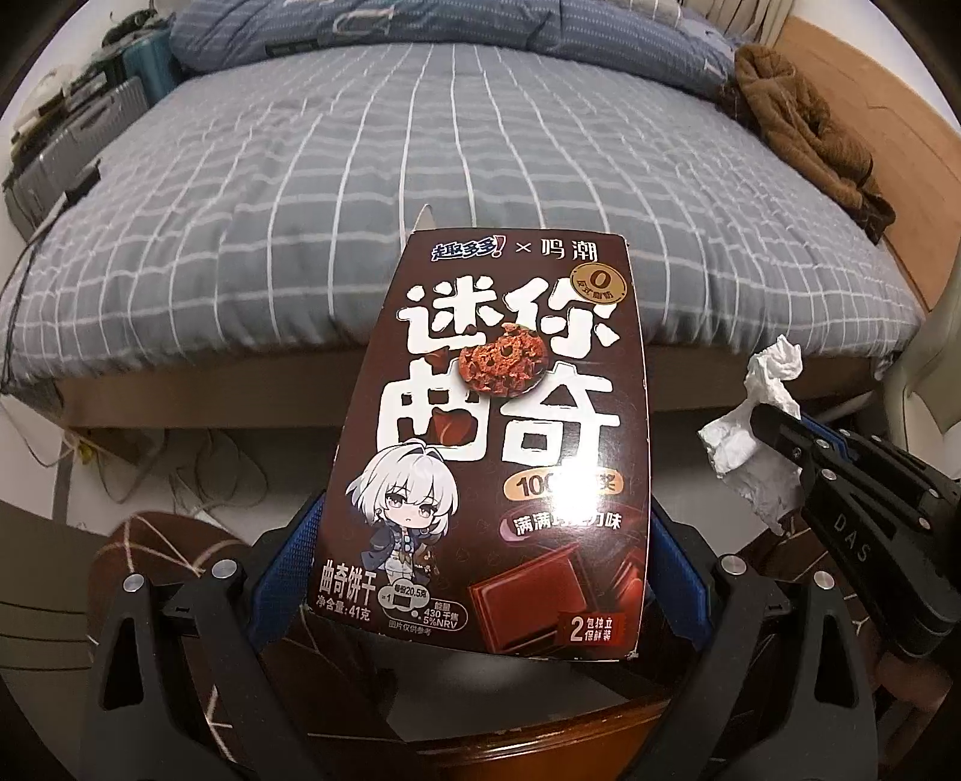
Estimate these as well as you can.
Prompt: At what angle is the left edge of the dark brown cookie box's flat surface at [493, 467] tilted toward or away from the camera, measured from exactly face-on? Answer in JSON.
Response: {"direction": "away", "degrees": 6}

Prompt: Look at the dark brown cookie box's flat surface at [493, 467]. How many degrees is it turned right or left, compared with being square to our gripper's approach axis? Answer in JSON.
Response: {"direction": "left", "degrees": 13}

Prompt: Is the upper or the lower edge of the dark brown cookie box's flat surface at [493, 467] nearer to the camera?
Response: lower

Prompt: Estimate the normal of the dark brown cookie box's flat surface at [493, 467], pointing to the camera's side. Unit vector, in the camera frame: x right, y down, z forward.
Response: [-0.14, -0.47, -0.87]

